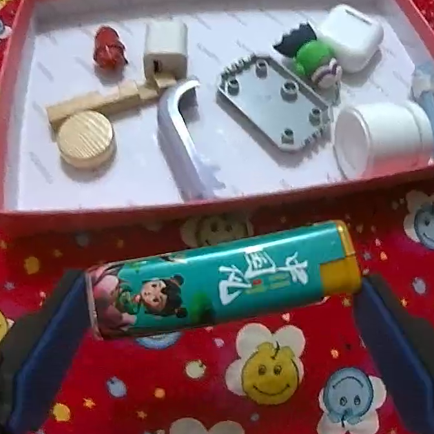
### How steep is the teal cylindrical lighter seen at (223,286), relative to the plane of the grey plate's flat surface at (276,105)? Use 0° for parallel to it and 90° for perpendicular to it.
1°.

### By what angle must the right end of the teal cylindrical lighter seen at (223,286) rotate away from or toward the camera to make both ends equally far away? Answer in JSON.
{"turn": "toward", "degrees": 3}

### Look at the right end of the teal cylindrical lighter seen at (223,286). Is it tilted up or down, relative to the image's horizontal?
Up.

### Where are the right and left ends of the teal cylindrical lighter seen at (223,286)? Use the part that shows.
(356,256) and (89,306)

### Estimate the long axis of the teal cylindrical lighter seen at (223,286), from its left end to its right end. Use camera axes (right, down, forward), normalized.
(0.98, -0.18, 0.06)

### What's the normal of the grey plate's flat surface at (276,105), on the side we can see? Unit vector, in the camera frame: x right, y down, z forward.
(0.02, -0.34, -0.94)

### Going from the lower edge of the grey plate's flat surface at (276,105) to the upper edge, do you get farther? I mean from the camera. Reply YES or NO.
YES

